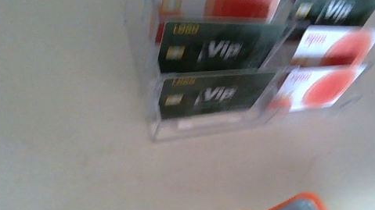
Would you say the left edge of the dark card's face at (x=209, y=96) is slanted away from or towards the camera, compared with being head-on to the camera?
Towards.

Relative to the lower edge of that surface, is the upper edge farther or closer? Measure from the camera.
Closer.

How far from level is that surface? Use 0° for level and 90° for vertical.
73°.

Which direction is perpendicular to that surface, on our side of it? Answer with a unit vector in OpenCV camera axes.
[0.28, 0.81, -0.51]

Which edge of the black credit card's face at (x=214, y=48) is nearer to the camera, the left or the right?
Left.

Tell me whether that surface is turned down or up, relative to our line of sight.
Down.

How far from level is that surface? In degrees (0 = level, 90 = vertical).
70°.

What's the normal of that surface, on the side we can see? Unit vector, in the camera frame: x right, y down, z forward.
[0.31, 0.78, -0.55]

